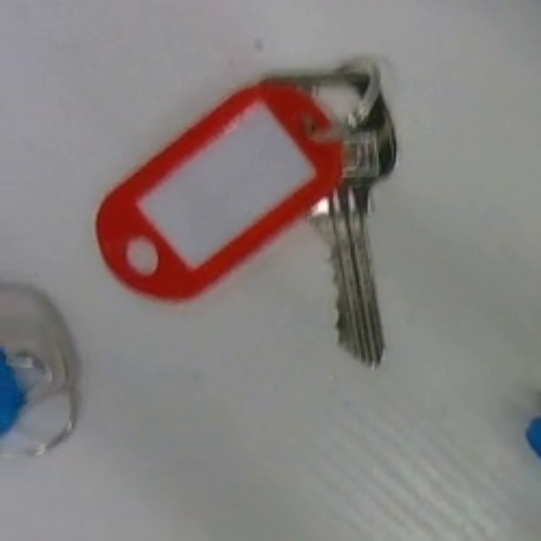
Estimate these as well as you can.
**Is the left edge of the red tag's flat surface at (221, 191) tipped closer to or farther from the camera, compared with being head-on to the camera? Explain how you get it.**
Normal (right, down, forward): x=-0.34, y=0.00, z=-0.94
Result: farther from the camera

